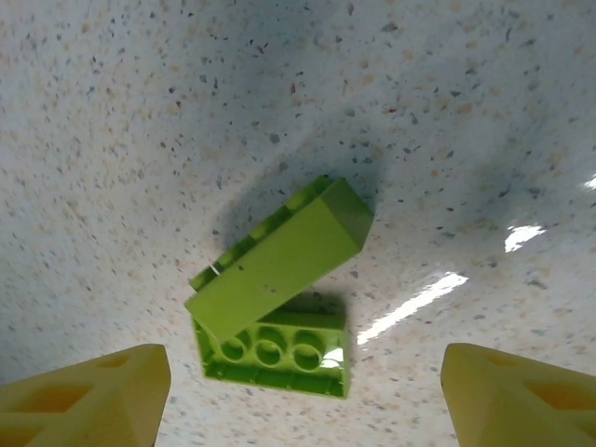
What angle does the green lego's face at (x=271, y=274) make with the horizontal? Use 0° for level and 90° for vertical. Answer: 1°
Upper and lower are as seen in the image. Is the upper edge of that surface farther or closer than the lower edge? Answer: closer
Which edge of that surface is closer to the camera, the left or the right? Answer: right
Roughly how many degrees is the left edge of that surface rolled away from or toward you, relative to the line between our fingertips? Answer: 16° away
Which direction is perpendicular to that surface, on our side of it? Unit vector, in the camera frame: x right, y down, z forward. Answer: [-0.29, 0.31, -0.90]
